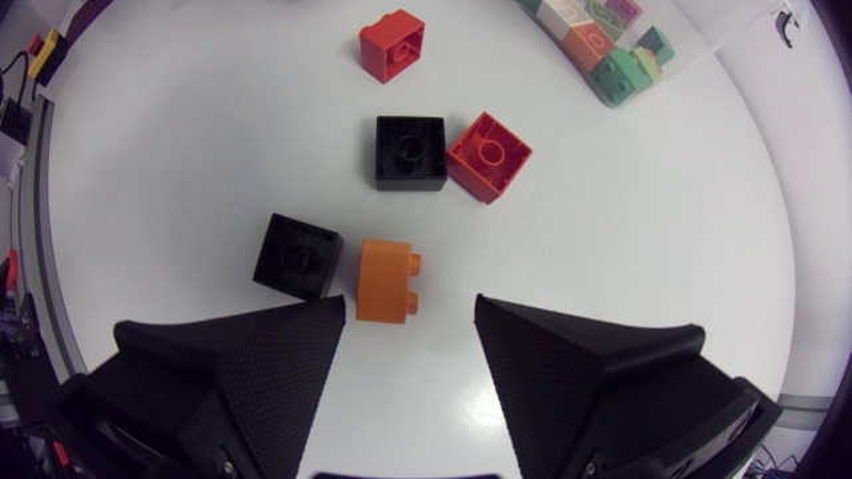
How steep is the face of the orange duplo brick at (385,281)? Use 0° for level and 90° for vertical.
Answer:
2°
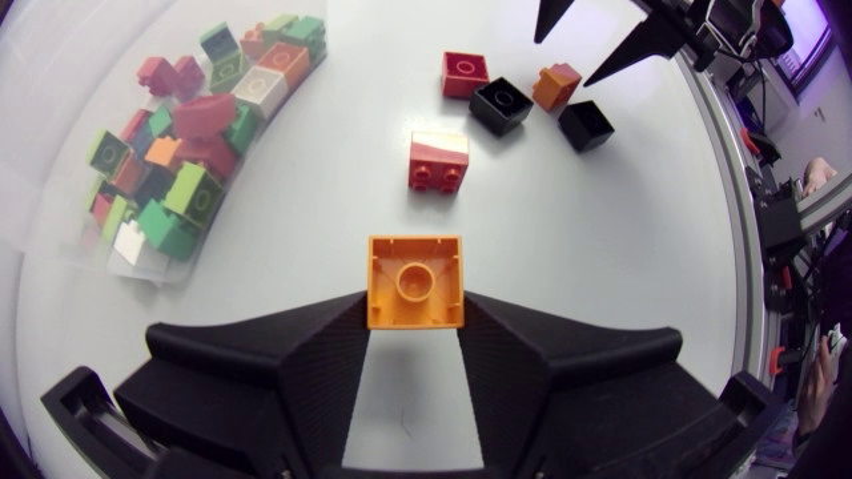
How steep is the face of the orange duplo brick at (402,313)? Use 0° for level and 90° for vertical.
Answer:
3°
